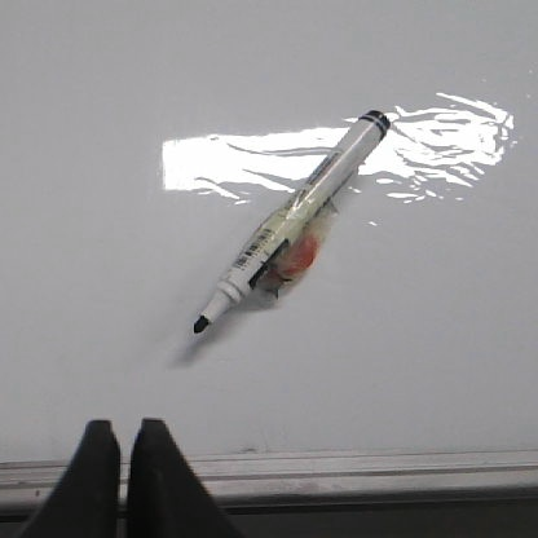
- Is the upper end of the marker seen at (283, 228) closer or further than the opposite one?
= further
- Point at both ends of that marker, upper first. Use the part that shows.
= (383, 113) and (194, 331)
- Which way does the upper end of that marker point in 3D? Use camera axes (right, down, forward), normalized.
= (0.59, -0.70, 0.40)
